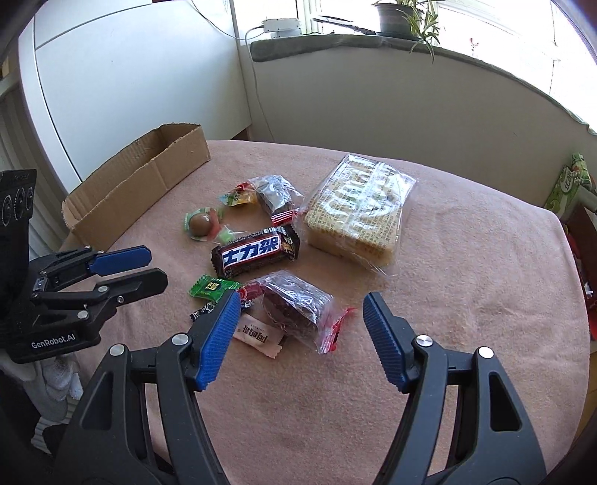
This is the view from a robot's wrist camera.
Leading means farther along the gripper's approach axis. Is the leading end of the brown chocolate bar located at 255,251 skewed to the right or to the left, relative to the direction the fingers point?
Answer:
right
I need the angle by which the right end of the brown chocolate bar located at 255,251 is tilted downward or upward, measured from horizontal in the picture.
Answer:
up by 21°
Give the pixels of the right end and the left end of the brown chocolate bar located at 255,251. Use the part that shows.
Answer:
297,235 and 214,267
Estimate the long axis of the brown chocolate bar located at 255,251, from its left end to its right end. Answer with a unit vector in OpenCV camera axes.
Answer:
[0.90, -0.36, 0.23]
